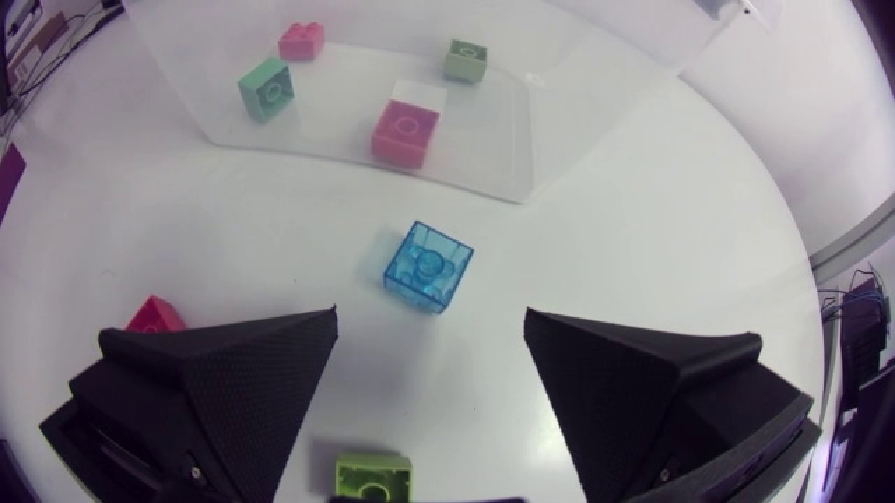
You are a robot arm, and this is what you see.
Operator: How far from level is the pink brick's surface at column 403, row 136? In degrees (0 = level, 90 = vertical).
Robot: 84°
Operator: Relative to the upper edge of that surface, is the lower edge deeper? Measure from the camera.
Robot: Yep
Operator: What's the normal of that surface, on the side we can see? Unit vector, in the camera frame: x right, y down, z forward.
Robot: [-0.16, 0.94, -0.31]
